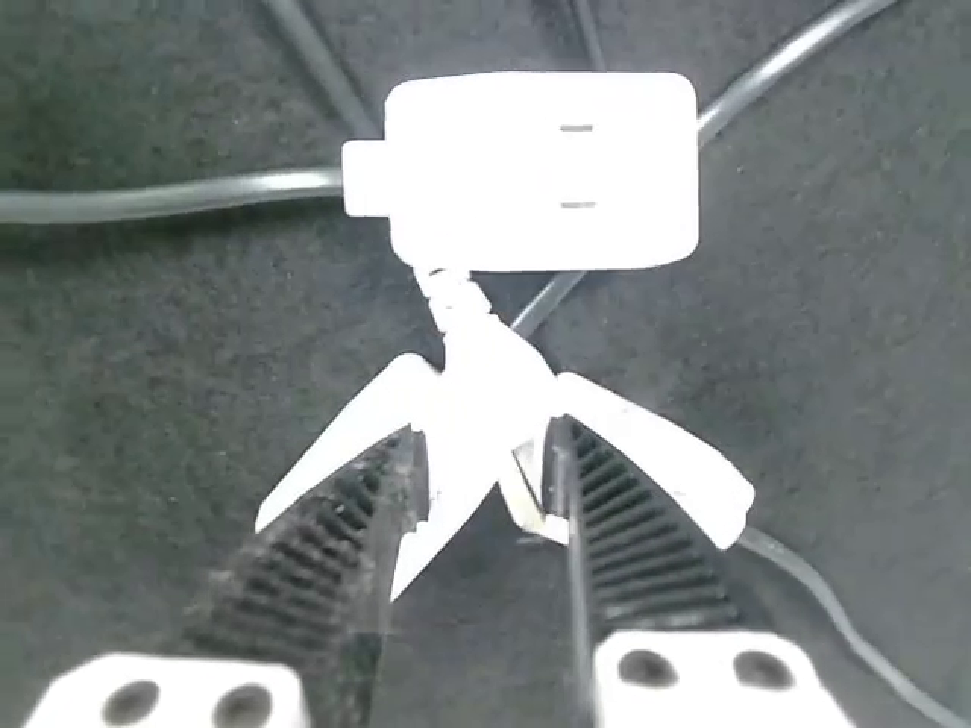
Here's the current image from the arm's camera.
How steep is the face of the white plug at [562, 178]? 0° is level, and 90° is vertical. 4°.
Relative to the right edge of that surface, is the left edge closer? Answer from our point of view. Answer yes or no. Yes.
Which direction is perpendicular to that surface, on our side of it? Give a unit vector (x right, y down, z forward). (0.15, 0.33, -0.93)
